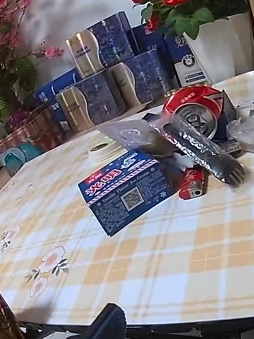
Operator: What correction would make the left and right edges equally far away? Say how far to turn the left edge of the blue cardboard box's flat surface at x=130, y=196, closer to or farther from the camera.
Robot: turn it farther from the camera by 18 deg
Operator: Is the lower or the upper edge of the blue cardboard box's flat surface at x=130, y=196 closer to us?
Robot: upper
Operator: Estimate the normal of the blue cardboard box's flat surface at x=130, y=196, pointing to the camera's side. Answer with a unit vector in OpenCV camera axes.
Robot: (0.28, 0.22, -0.93)
